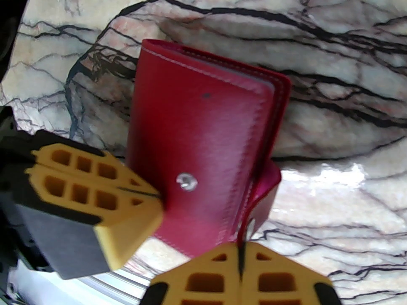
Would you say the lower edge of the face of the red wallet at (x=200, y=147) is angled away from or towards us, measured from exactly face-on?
Away
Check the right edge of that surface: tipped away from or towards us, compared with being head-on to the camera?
Towards
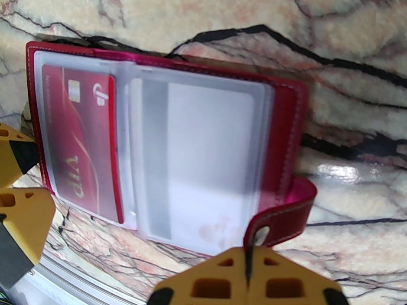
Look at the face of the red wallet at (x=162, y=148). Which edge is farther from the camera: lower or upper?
Lower
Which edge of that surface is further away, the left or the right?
Left
